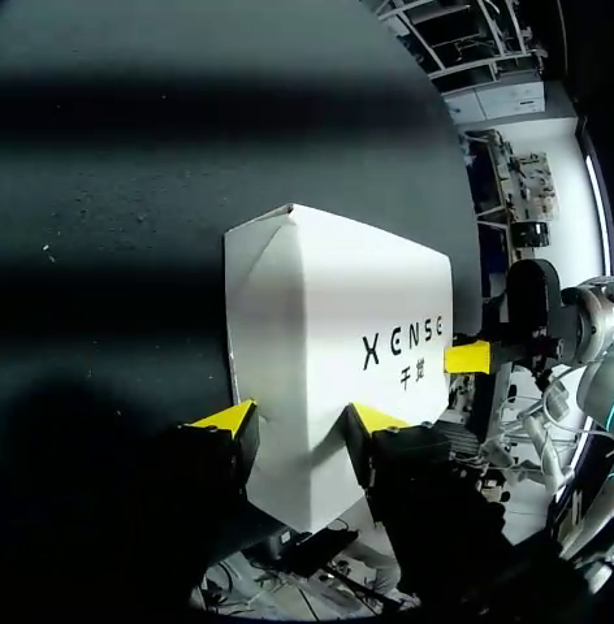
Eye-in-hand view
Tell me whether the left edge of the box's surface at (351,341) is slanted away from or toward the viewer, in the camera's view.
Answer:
toward the viewer
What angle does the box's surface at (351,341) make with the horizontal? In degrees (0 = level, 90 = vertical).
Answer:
2 deg
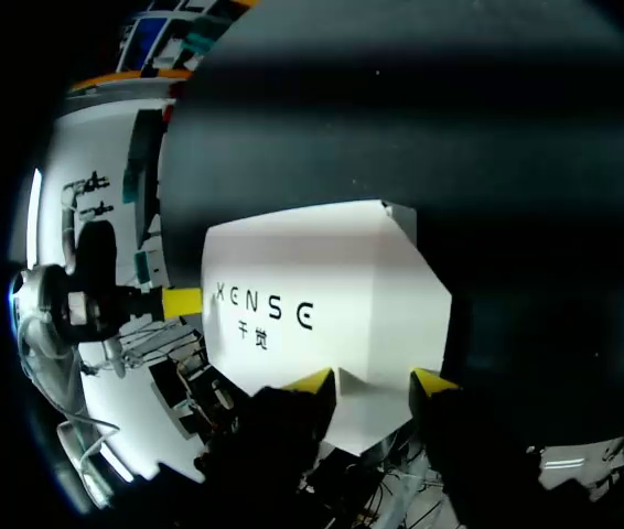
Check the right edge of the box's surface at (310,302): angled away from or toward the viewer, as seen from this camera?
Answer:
toward the viewer
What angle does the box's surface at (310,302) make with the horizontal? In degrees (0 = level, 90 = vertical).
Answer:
10 deg
